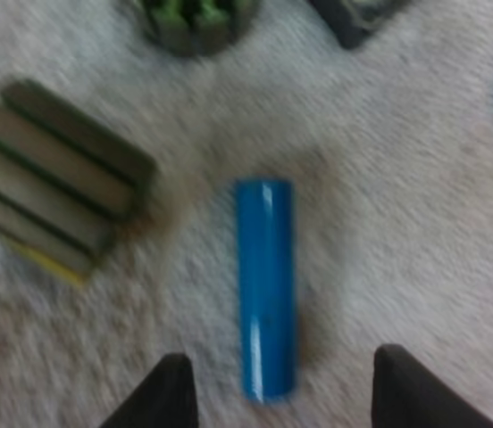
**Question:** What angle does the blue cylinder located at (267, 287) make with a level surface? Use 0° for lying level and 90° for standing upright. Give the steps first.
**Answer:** Ends: upper (264, 179); lower (270, 401)
Axis, lower to upper (right, down, forward): [-0.03, -1.00, -0.06]
Up: [0.05, 0.07, -1.00]
Result: 1°

